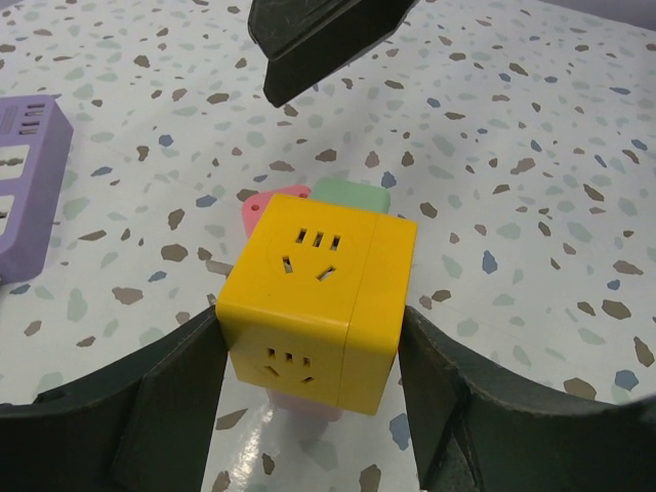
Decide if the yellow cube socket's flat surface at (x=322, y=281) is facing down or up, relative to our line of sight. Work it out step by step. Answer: Normal (right, down, forward): x=0.02, y=-0.66, z=-0.75
Result: up
